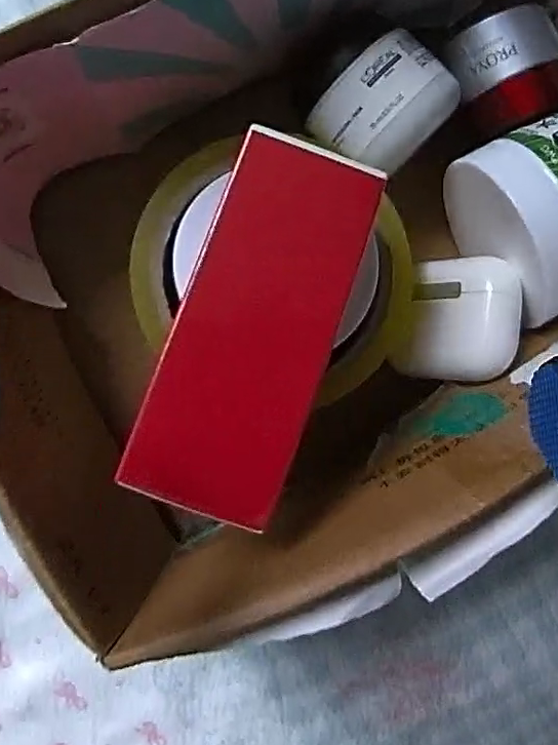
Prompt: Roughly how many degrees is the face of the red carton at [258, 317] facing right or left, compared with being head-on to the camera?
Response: 7 degrees right.

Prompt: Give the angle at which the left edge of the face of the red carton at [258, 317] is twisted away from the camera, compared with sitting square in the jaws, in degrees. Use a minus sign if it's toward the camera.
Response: -7

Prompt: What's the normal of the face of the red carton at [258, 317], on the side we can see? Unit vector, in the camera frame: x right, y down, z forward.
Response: x=0.15, y=0.01, z=-0.99

